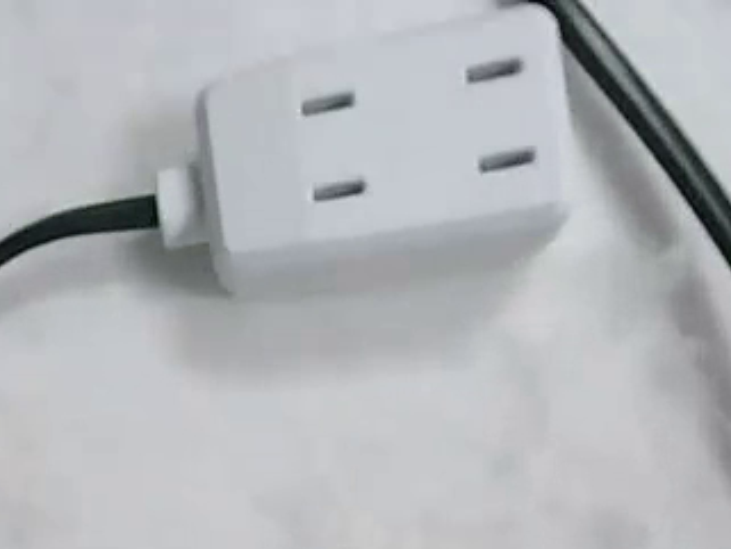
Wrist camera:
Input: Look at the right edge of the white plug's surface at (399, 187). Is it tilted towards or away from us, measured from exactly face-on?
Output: Away
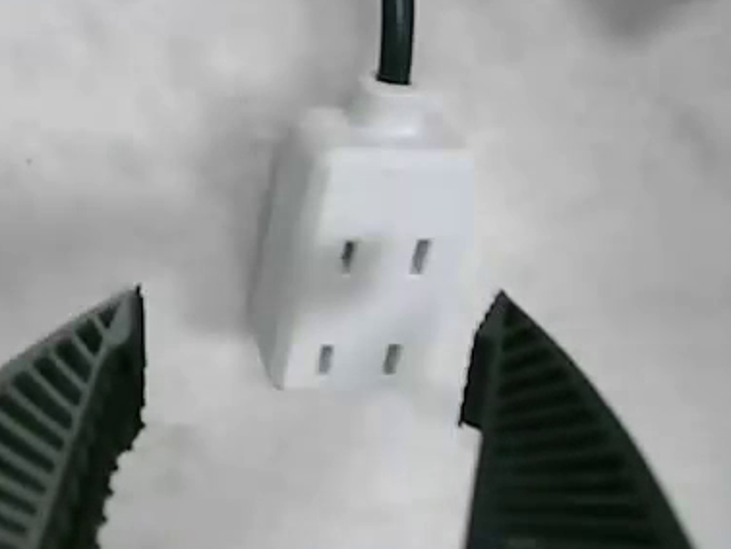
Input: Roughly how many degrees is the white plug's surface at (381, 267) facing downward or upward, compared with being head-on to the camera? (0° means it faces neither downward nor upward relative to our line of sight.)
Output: Down by 37°
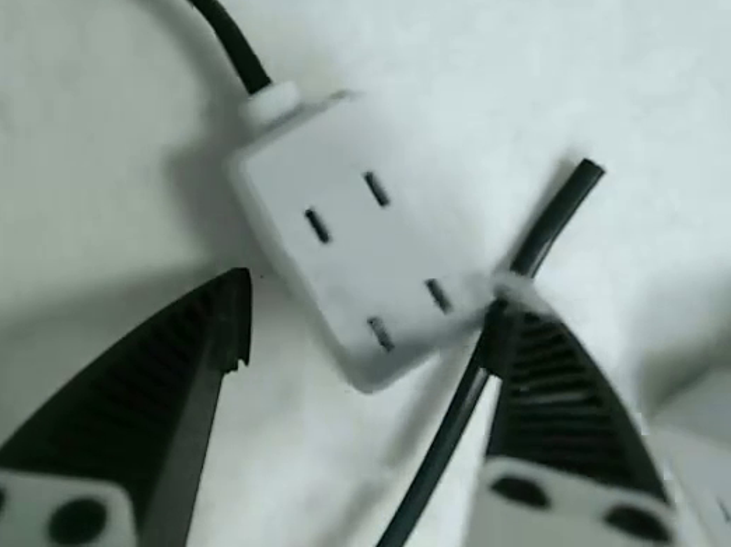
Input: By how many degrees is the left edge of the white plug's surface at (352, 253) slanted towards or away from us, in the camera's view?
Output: Towards by 13°
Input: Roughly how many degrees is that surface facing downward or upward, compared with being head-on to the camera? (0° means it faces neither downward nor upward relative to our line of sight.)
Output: Down by 2°
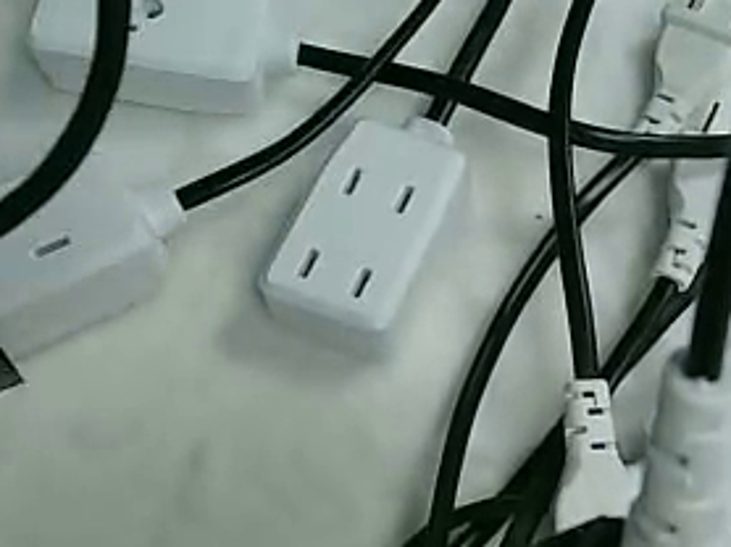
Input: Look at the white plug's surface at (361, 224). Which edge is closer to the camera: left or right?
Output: Right
